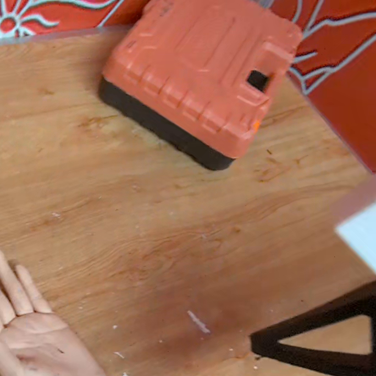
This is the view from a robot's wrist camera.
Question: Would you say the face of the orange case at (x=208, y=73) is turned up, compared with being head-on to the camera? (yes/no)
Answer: Yes.

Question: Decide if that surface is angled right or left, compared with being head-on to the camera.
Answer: Right.

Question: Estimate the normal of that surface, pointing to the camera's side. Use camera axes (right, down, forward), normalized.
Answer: [0.50, -0.61, -0.62]

